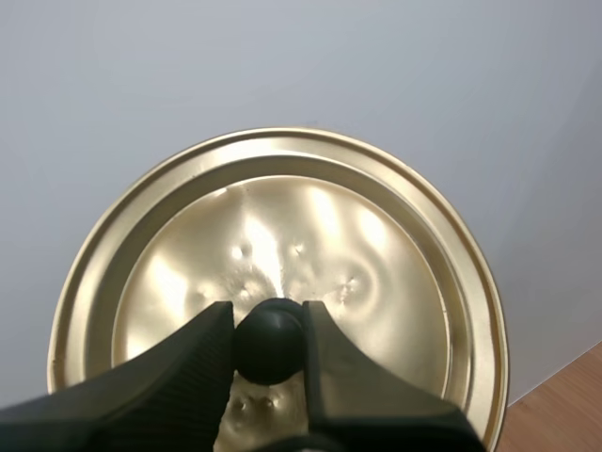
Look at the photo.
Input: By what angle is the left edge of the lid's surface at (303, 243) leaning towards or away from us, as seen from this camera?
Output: Away by 3°
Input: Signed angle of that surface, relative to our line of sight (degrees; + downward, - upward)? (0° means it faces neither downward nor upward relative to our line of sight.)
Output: -6
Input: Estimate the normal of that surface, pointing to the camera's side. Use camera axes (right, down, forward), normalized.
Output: x=-0.07, y=-0.15, z=-0.99
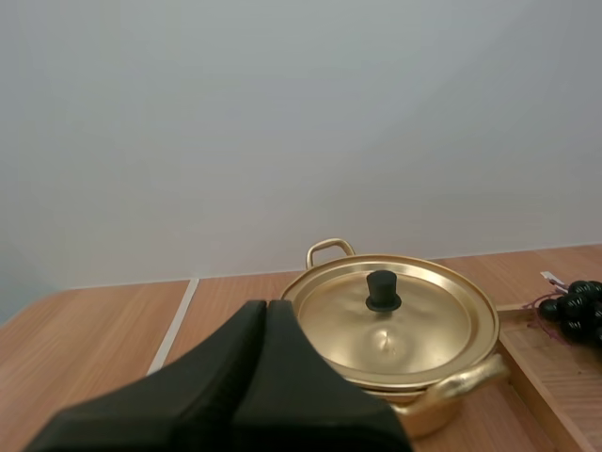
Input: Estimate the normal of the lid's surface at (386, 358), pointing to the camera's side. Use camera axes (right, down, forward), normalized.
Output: x=-0.09, y=-0.92, z=-0.39
